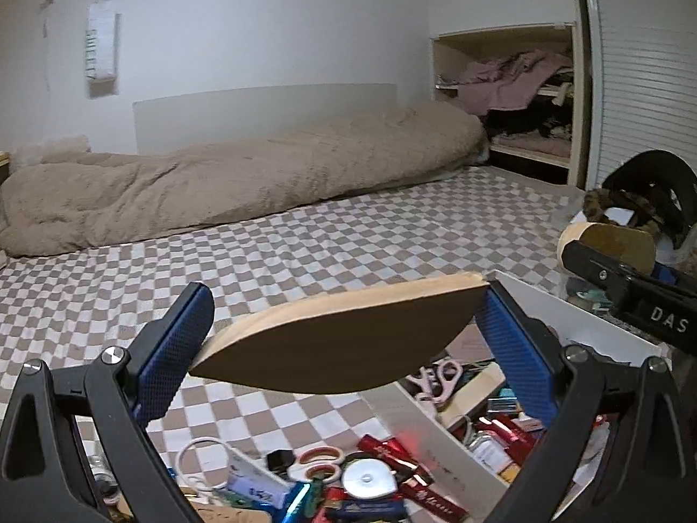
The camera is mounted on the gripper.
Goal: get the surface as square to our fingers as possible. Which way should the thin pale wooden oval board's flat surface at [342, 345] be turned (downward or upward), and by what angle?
turn it 7 degrees up
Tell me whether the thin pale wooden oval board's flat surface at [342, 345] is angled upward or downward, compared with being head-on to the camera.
down
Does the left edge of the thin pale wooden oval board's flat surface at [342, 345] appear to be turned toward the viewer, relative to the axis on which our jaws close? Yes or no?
yes
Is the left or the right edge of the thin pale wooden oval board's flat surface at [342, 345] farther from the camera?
right
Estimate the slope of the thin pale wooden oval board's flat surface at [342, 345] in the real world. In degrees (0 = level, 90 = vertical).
87 degrees
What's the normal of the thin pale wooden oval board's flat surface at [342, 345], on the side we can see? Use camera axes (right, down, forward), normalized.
[0.20, 0.55, -0.81]
